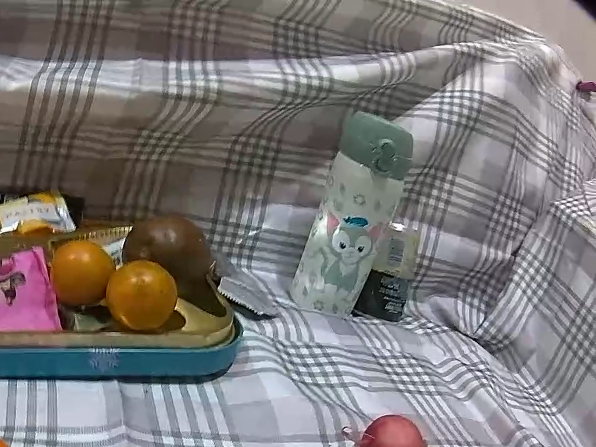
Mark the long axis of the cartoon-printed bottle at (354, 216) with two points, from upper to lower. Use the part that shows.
(385, 117) and (315, 314)

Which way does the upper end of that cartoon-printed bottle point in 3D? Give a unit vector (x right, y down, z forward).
[0.31, -0.89, -0.34]

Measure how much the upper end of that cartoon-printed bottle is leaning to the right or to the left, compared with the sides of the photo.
right by 19 degrees

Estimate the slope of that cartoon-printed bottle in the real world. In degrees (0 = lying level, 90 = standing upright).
82 degrees

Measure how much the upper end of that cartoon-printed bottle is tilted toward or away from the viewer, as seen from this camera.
toward by 17 degrees

